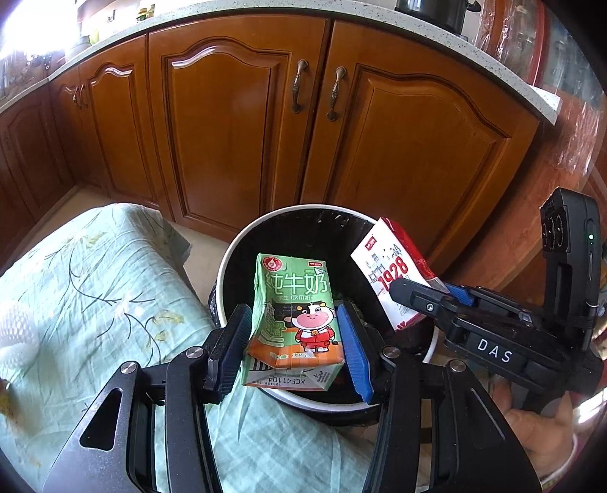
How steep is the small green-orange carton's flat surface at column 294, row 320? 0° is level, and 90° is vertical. 7 degrees.
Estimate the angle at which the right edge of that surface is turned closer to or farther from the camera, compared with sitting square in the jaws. 6 degrees farther from the camera.
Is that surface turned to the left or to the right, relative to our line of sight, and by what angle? 8 degrees to the right.
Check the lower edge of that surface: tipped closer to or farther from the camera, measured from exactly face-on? Closer to the camera.
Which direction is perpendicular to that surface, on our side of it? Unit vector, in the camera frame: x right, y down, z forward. [0.15, -0.70, -0.70]
